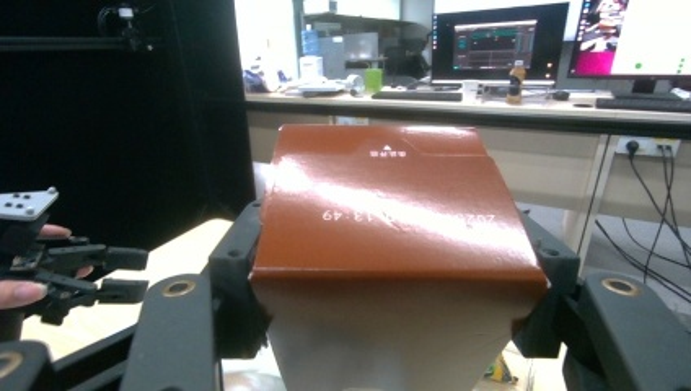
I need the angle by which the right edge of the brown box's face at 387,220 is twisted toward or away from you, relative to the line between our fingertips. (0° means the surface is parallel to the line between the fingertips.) 0°
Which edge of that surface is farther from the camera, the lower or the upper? upper
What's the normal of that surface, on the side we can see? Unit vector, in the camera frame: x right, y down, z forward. (0.00, -0.72, -0.70)
